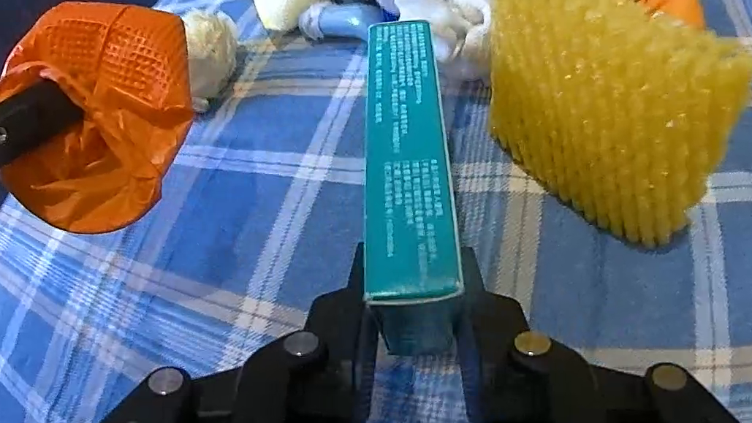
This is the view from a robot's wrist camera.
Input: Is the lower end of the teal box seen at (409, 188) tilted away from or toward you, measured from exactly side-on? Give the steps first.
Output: Ends: lower (420, 354); upper (400, 21)
Axis, upper to lower (right, down, forward): [0.01, 0.88, -0.47]
Result: toward me
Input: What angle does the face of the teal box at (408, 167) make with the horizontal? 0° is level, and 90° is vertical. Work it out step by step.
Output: Normal (right, down, forward): [-0.14, -0.49, -0.86]
Up: [-0.27, -0.51, -0.82]
Result: 8°
